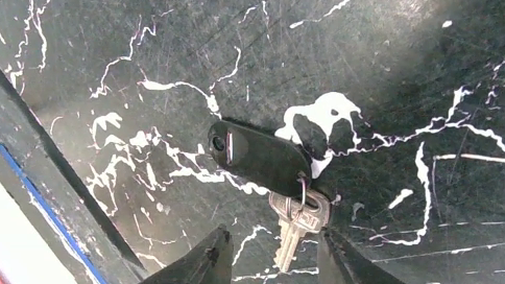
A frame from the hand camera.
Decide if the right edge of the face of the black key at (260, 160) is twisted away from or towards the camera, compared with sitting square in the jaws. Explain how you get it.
Normal (right, down, forward): [-0.64, 0.32, -0.70]
Line between the fingertips: [1.00, 0.00, -0.06]
Result: towards the camera
